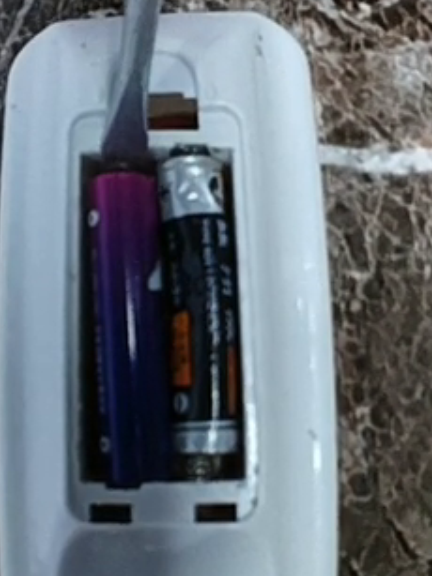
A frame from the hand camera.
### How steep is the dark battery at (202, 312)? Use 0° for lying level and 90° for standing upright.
10 degrees.

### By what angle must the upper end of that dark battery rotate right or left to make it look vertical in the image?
Turn it 3 degrees right.

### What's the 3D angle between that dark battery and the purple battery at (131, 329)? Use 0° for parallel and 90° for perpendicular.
1 degree.

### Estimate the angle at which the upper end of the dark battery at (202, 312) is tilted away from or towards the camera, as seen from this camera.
8 degrees away.

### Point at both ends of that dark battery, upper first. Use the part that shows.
(193, 146) and (209, 478)

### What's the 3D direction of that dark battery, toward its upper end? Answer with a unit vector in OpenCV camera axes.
(-0.05, -0.98, 0.17)

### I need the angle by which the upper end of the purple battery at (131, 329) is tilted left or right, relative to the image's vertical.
3 degrees left.

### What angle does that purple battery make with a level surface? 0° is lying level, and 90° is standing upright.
10 degrees.

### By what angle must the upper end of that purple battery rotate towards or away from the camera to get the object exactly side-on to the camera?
Turn it 7 degrees towards the camera.

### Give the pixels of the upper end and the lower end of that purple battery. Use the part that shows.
(123, 171) and (140, 486)

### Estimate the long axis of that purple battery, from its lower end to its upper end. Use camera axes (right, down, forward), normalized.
(-0.07, -0.98, 0.18)

